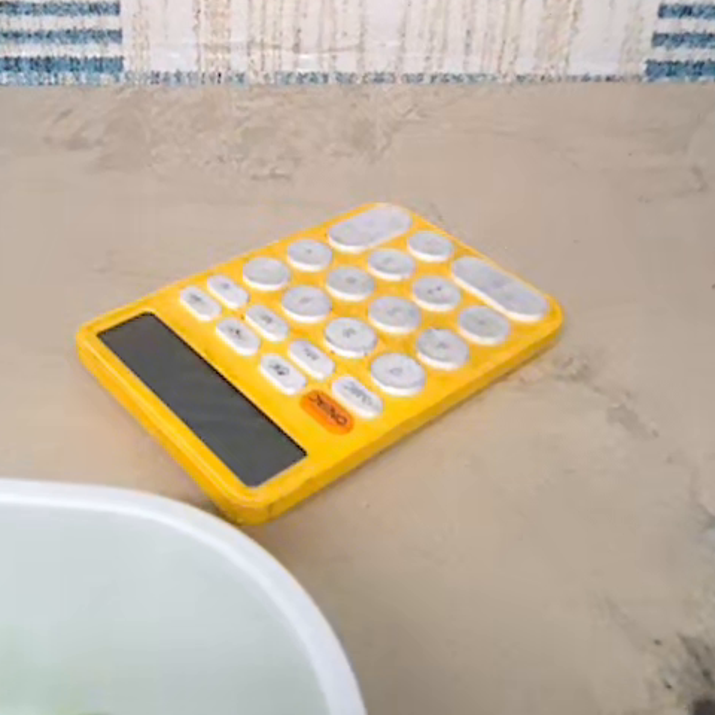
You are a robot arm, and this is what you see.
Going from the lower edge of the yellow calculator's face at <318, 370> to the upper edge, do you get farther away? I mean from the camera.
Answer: Yes
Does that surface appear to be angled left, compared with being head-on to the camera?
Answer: No
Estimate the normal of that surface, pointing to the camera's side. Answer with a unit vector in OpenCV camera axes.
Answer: (0.11, -0.78, -0.61)
